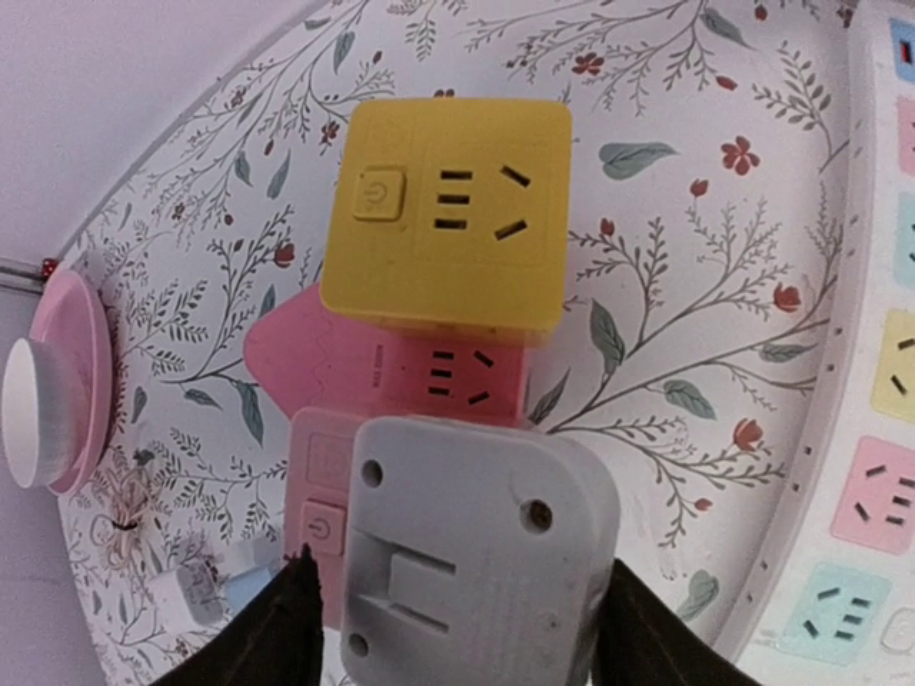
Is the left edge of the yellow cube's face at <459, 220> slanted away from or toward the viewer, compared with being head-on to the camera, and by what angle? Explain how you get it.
Normal (right, down, forward): [-0.18, -0.07, -0.98]
Result: 10 deg away
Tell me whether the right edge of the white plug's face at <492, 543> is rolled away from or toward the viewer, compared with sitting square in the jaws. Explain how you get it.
Normal (right, down, forward): [-0.47, -0.10, -0.88]
Line between the fingertips: [1.00, 0.00, 0.00]
Result: toward
